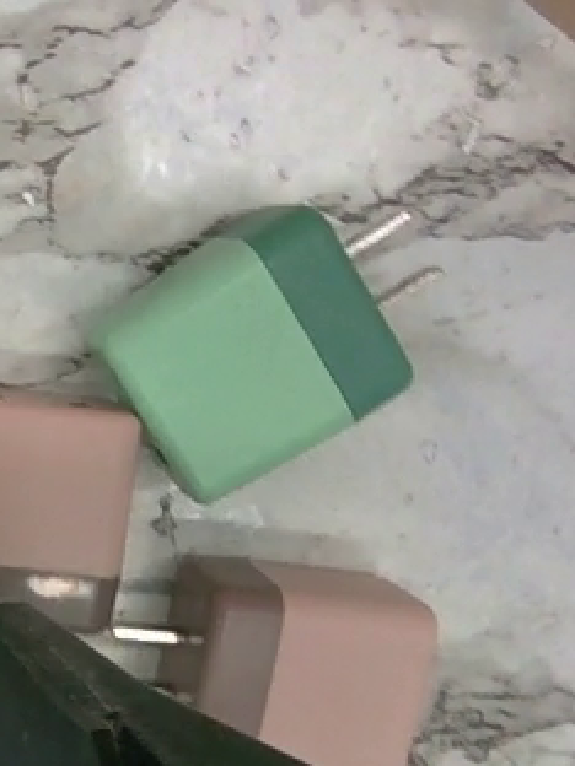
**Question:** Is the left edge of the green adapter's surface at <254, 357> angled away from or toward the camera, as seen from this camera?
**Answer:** toward

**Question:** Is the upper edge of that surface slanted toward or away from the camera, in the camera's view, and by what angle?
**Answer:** 8 degrees toward

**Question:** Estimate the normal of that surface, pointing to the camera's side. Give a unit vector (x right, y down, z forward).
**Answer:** x=0.30, y=0.15, z=-0.94

